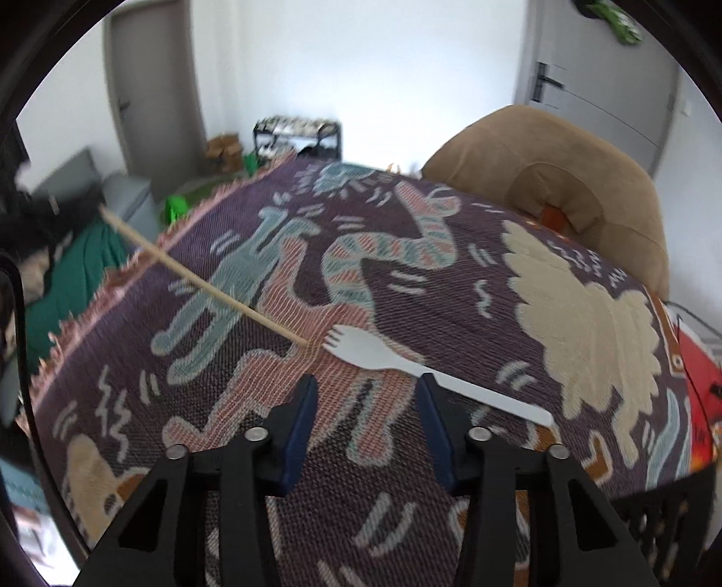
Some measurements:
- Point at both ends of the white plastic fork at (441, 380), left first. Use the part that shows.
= (327, 334) and (555, 420)
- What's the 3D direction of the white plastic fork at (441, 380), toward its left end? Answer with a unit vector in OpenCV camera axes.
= x=-0.91, y=-0.35, z=0.22
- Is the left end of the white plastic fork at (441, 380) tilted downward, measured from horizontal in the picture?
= No
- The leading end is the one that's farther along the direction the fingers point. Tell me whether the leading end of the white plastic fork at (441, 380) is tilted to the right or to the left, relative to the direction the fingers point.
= To the left
